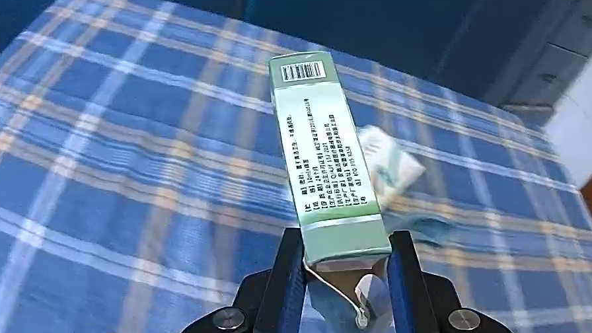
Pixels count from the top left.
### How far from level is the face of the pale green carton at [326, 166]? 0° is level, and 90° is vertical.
21 deg

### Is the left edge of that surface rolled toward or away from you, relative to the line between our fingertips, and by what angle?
Toward me by 5 deg

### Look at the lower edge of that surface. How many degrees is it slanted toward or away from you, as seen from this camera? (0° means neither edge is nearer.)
Toward me by 32 deg

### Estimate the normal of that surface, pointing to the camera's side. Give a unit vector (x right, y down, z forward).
x=-0.01, y=-0.53, z=-0.85

